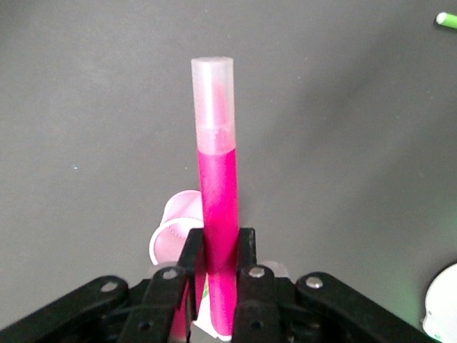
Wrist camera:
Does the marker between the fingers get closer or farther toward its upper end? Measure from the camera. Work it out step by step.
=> Ends: upper (213, 57); lower (224, 338)
Axis, lower to upper (right, down, forward): [-0.03, -0.91, -0.42]
Result: closer
